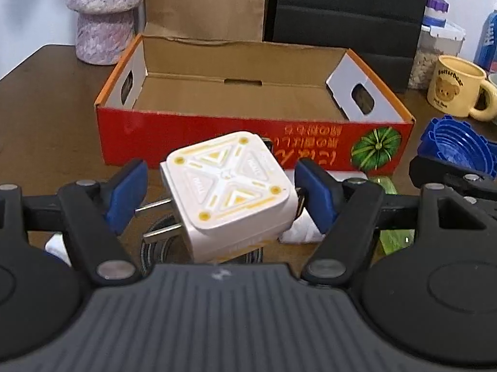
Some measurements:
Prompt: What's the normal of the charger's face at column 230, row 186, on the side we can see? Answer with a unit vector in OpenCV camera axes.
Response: [0.02, -0.62, -0.78]

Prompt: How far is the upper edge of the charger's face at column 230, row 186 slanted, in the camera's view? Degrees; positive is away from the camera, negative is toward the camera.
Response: 39

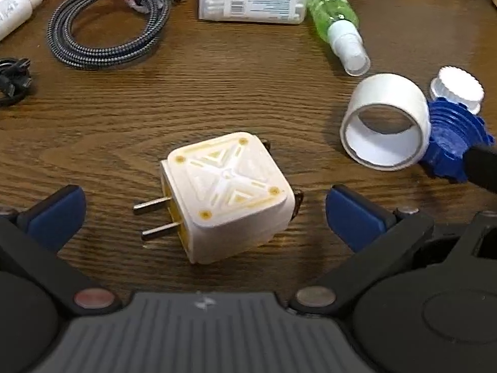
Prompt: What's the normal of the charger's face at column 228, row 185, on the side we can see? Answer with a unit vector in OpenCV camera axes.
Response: [0.11, -0.57, -0.81]

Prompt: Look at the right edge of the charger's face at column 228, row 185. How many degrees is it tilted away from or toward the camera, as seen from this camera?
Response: away by 5 deg

